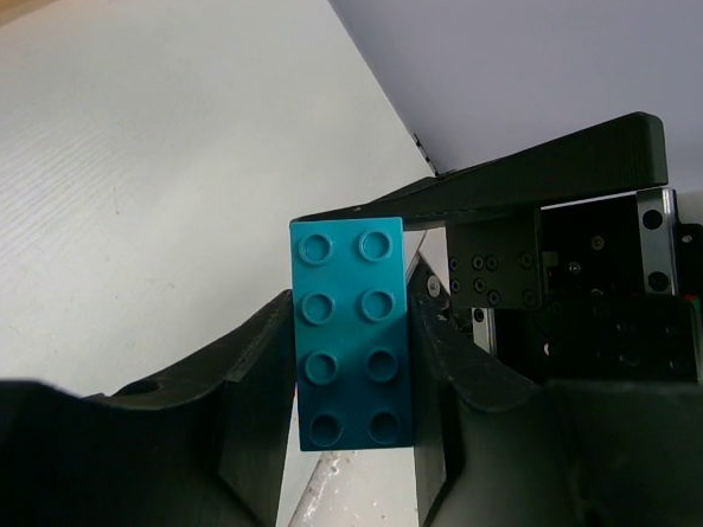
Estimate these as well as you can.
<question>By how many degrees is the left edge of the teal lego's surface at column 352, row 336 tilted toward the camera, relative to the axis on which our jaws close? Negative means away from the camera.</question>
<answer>3</answer>
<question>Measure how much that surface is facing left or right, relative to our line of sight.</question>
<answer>right by 1 degree</answer>
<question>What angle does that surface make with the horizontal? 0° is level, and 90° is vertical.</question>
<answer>46 degrees</answer>
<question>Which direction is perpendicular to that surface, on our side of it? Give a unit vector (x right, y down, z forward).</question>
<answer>[0.02, -0.06, -1.00]</answer>
